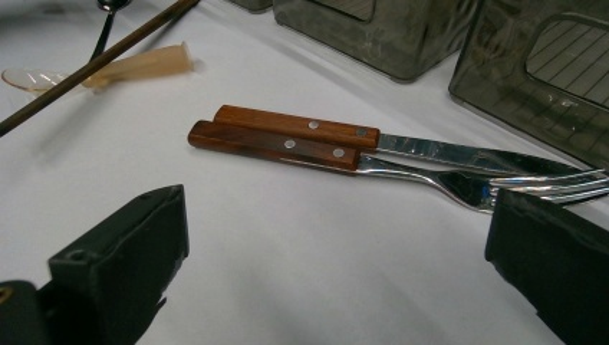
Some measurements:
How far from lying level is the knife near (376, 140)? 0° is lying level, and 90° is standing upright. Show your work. Ends: left (215, 112); right (577, 176)
Axis, right to left (right, down, forward): (-0.96, -0.19, 0.18)
Up: (-0.07, -0.64, -0.77)
Result: 3°
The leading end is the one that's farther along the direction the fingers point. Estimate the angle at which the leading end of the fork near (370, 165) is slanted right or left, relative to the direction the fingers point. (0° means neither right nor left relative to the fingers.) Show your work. Ends: left (189, 129); right (603, 211)
Axis, right to left (right, down, forward): (-0.96, -0.20, 0.20)
Fingers: (-0.01, -0.29, 0.96)
Result: 75° left
